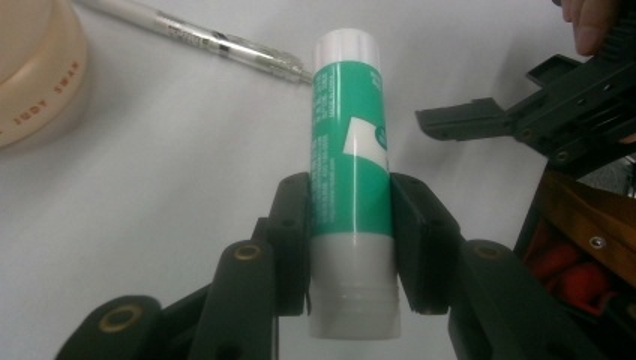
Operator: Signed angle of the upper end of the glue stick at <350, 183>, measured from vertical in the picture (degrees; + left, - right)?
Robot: 2
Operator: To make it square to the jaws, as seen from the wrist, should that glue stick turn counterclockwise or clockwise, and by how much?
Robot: 0 deg
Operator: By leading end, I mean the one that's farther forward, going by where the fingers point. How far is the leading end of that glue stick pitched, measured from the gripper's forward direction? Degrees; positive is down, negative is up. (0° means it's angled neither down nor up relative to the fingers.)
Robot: -53
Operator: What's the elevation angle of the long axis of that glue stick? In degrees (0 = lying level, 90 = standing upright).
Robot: 2 deg
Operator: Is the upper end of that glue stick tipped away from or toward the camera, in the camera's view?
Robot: away from the camera
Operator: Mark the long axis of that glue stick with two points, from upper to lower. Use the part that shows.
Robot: <344, 29> and <355, 338>
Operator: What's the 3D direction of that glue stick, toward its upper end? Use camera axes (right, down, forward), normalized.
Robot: (0.00, -0.94, 0.33)
